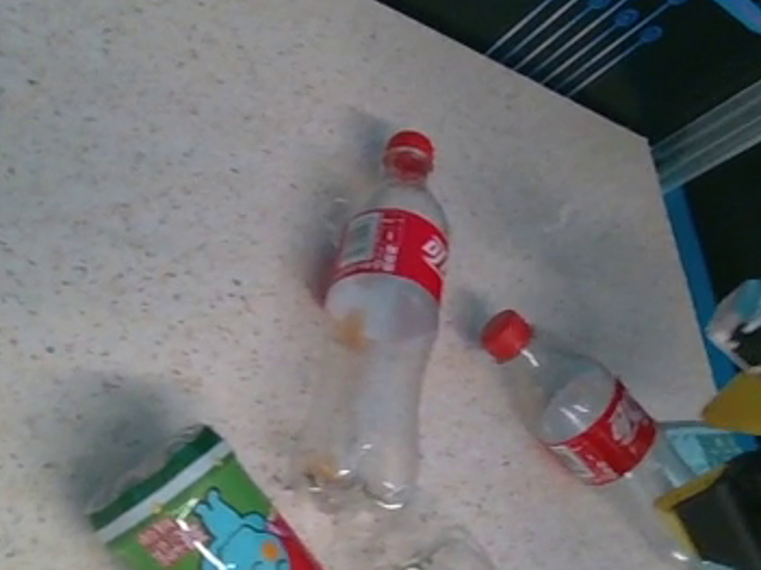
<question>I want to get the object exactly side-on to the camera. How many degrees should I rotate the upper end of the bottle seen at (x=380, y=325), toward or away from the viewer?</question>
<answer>Turn it 32° toward the viewer</answer>
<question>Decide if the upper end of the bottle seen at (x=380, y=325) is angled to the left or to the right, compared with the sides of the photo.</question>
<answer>To the right</answer>
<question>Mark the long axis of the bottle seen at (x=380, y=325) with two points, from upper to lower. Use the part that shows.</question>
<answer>(x=412, y=131) and (x=350, y=513)</answer>
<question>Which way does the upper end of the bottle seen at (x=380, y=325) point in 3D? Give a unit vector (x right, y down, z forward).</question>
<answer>x=0.14, y=-0.83, z=0.54</answer>
